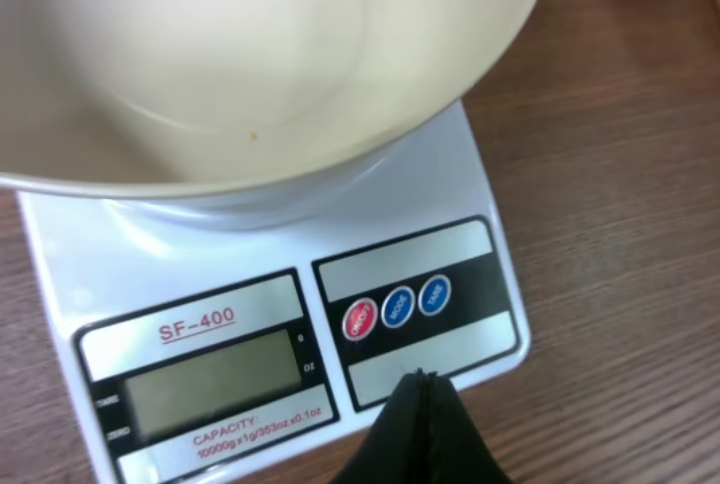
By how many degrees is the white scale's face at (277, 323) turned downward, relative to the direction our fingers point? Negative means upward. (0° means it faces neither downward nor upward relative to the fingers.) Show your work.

Normal (right, down, forward): x=0.12, y=-0.05, z=-0.99
Fingers: x=0.15, y=-0.44, z=0.89
Result: -29

